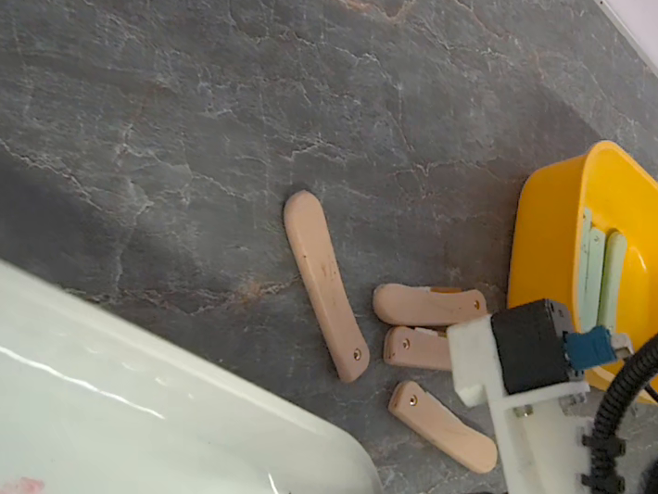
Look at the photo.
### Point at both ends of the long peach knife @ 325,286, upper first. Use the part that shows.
295,193 and 355,380

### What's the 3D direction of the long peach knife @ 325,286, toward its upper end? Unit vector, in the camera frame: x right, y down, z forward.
x=-0.32, y=-0.93, z=-0.17

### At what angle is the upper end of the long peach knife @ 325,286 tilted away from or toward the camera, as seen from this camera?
toward the camera by 13°

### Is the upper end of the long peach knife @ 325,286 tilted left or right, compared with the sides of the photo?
left

